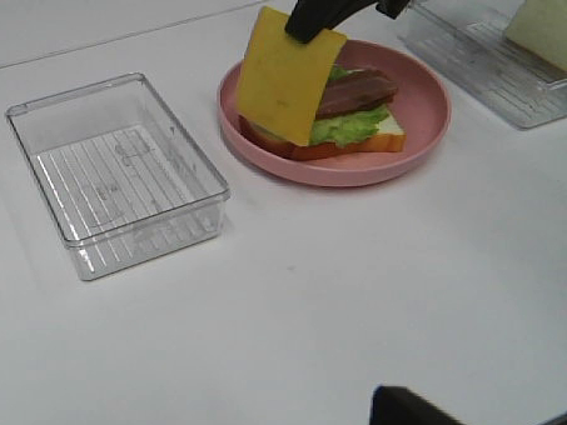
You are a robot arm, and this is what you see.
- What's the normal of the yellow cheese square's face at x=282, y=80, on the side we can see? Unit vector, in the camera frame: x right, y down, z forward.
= x=-0.52, y=0.38, z=-0.77
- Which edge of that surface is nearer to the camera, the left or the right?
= right
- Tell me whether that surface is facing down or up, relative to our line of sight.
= down
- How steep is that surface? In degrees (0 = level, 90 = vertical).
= 79°
